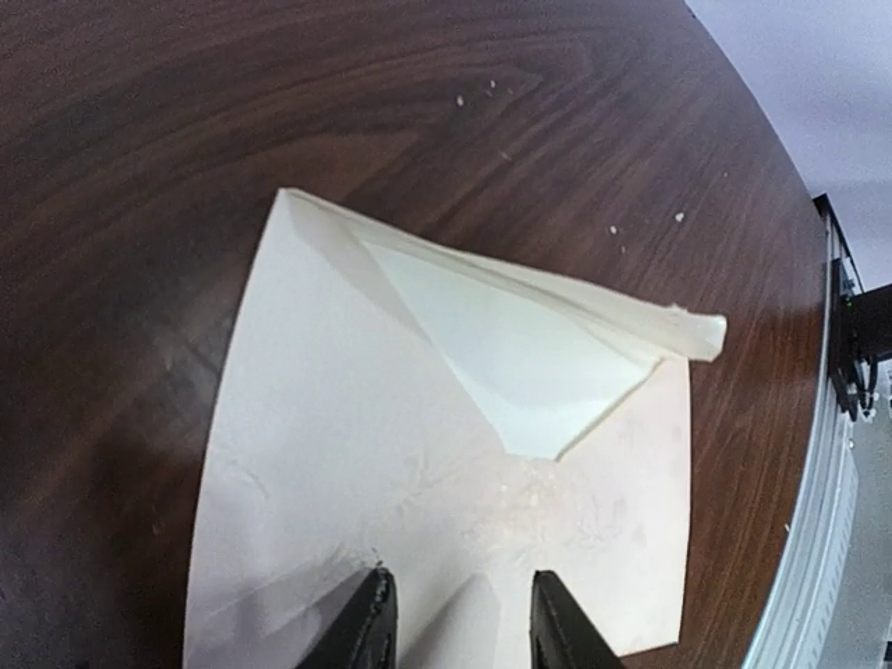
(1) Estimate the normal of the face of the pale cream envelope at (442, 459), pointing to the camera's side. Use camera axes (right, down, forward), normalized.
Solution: [0.48, -0.24, -0.84]
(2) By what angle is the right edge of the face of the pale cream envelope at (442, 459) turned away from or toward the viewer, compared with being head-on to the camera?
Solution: 28 degrees away
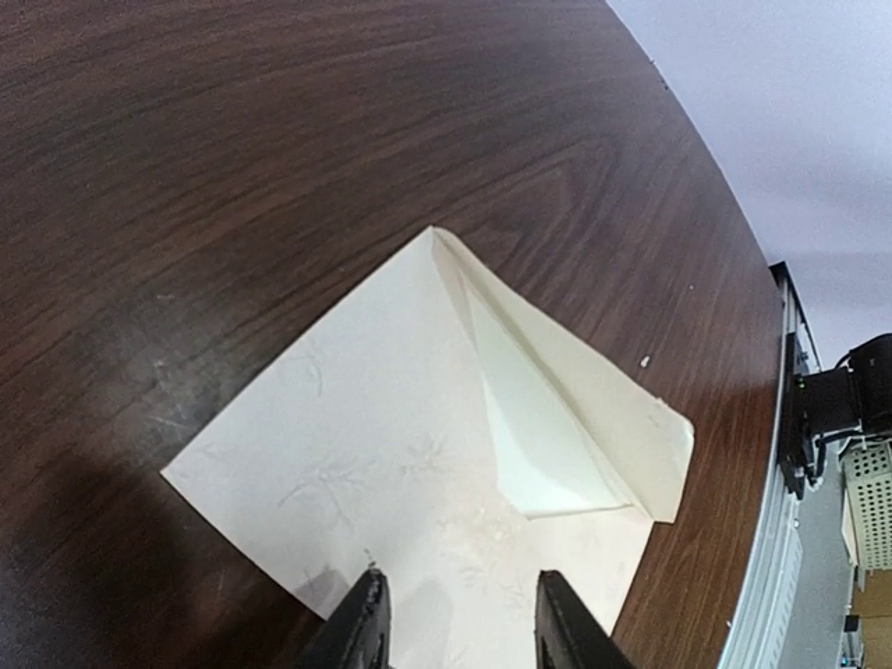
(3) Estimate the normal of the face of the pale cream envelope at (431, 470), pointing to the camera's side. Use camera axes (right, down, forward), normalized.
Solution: [0.57, -0.26, -0.78]
